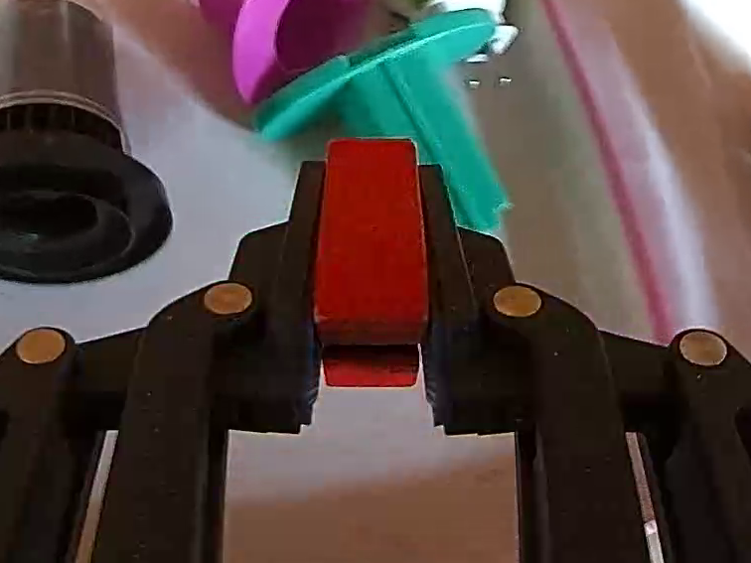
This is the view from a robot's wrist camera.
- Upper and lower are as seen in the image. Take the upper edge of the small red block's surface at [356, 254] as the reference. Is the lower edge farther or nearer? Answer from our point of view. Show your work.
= Normal (right, down, forward): [0.01, -0.64, -0.77]
Result: nearer
